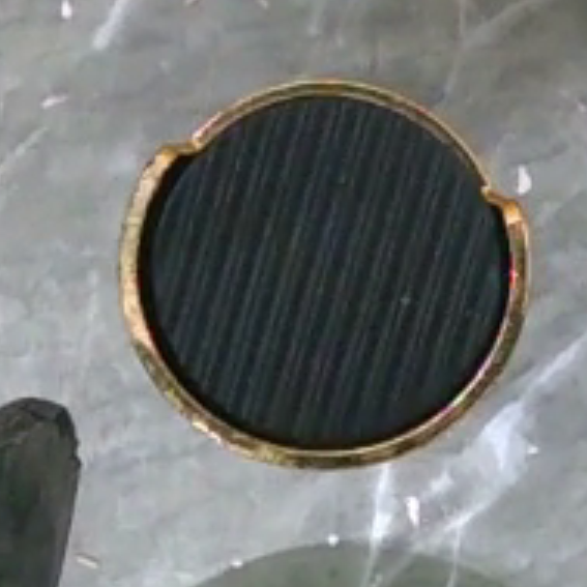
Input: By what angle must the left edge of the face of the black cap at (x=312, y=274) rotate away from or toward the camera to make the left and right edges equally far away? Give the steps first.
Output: Normal (right, down, forward): (-0.05, 0.07, -1.00)
Result: Turn it 2° toward the camera
